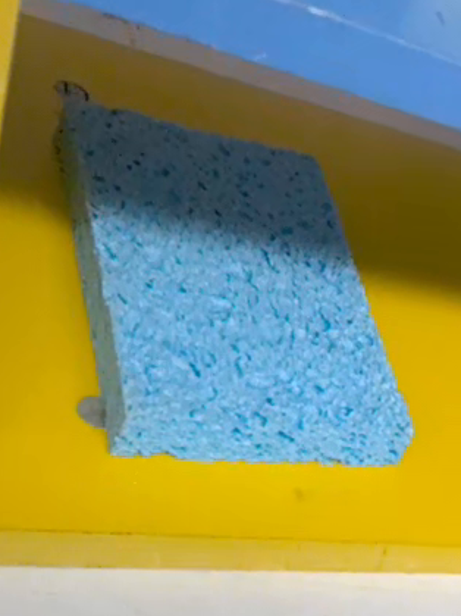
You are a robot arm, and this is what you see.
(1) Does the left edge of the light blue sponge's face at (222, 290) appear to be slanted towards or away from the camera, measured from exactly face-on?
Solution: Towards
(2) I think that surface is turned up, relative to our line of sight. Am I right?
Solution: Yes
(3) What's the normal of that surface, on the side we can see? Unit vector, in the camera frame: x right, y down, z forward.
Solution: (0.26, -0.72, -0.64)
